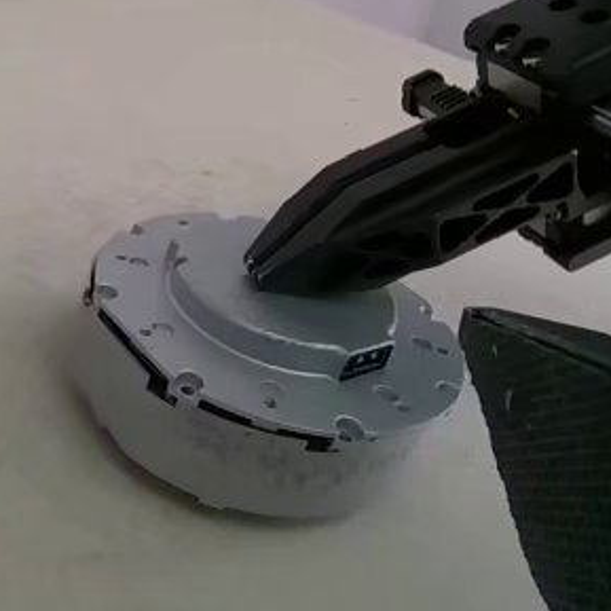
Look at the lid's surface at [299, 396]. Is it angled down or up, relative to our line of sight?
Up
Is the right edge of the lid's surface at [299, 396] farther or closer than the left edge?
Farther
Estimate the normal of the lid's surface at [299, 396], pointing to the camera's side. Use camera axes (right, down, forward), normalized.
[0.19, -0.79, -0.58]
